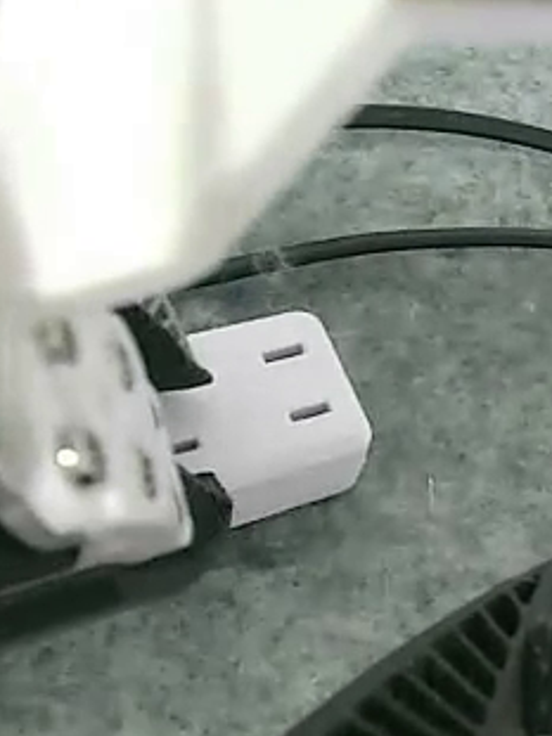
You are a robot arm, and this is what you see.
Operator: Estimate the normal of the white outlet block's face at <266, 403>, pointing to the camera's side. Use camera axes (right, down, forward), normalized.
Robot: x=0.07, y=-0.57, z=-0.82
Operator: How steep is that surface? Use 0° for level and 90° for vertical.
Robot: 3°
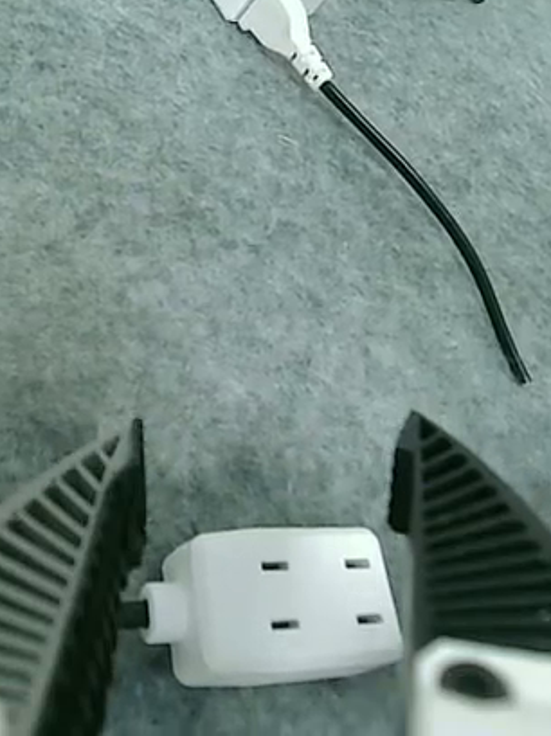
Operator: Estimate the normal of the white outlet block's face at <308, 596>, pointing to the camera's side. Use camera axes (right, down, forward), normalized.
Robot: x=0.51, y=-0.44, z=-0.74
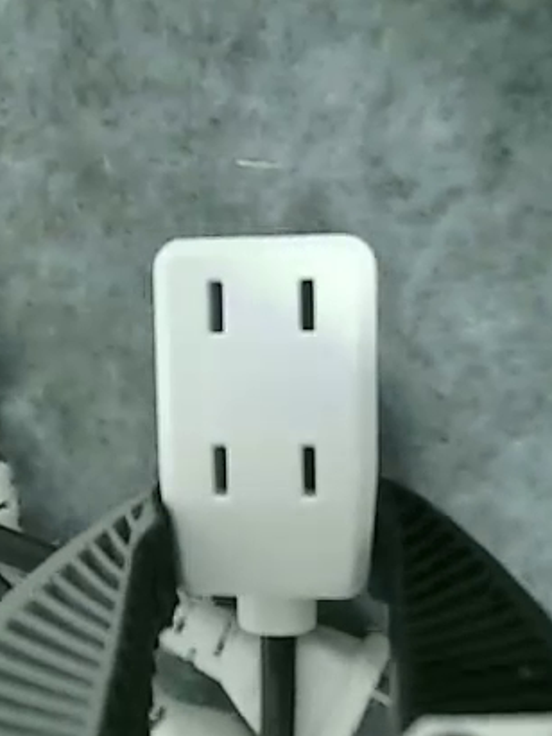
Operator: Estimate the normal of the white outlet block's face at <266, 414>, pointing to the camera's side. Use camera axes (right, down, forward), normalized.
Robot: x=-0.15, y=0.12, z=-0.98
